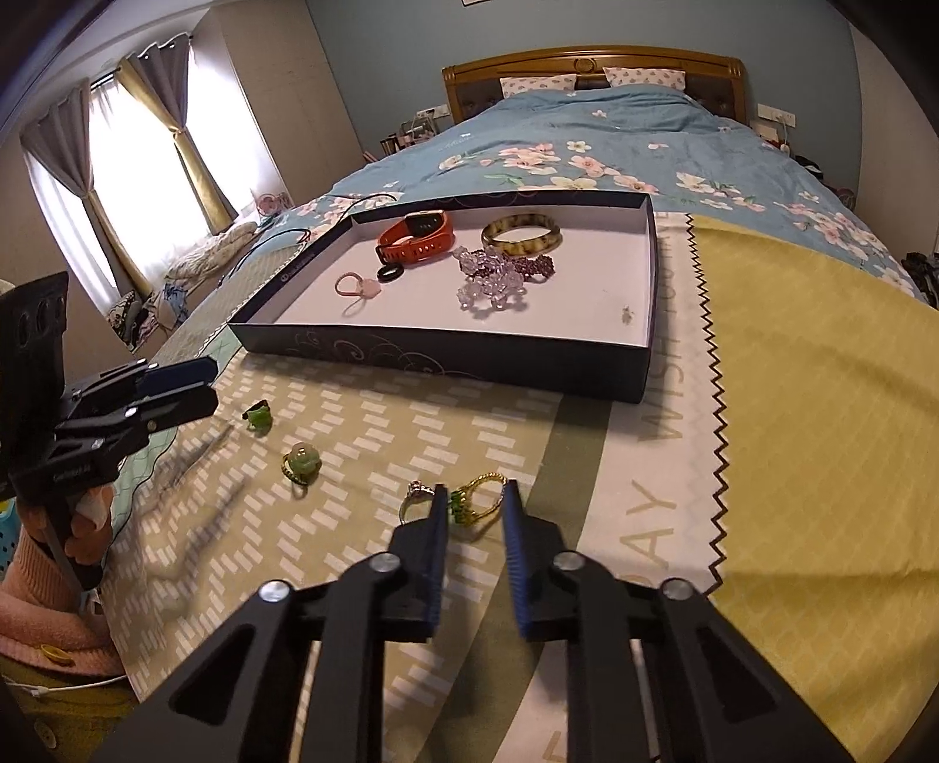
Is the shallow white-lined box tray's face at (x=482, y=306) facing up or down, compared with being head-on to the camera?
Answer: up
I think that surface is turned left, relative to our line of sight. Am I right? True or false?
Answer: true
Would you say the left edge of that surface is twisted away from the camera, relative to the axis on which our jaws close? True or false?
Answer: true
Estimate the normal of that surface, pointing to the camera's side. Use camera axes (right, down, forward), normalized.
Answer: [-0.24, -0.66, -0.71]
